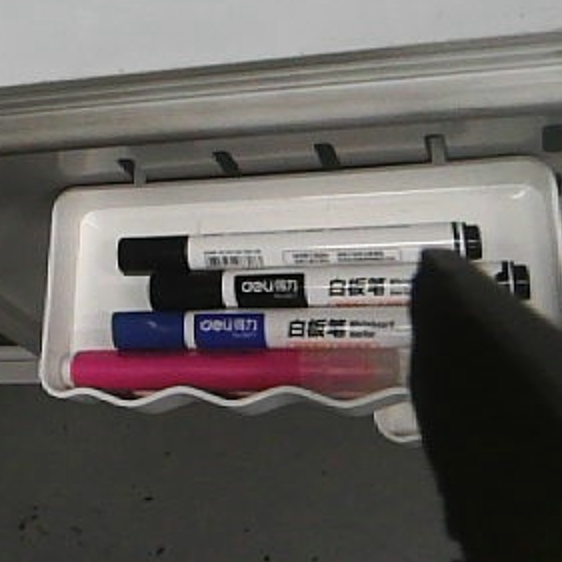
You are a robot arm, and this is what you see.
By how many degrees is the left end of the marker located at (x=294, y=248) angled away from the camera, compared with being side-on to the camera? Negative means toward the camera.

13

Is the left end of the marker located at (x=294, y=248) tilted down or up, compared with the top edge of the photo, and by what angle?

Down by 3°

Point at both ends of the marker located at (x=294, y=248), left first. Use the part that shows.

(x=118, y=256) and (x=481, y=239)

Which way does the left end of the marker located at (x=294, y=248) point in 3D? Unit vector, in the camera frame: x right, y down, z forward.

(-0.97, 0.05, 0.23)

